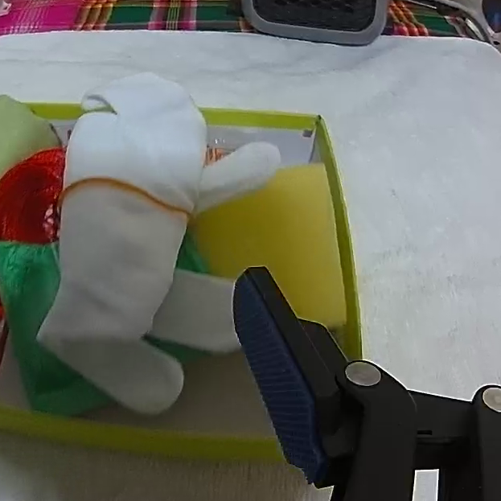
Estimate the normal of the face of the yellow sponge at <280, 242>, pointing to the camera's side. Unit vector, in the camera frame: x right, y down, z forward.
(0.07, -0.30, -0.95)
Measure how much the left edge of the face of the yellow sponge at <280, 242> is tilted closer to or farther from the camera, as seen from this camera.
closer by 8°
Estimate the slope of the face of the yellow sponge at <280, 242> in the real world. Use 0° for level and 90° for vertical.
19°
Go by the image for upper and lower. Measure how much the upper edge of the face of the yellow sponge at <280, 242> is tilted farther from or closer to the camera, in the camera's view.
farther by 18°
